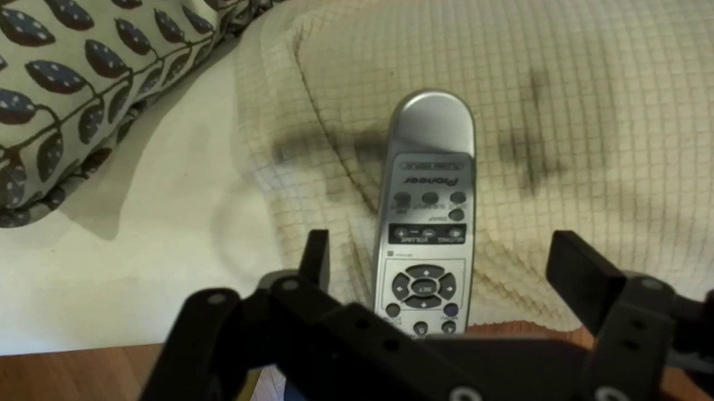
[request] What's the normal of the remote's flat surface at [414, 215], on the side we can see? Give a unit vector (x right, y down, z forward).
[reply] (-0.01, 0.28, -0.96)
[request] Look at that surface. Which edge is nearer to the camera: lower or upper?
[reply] Upper
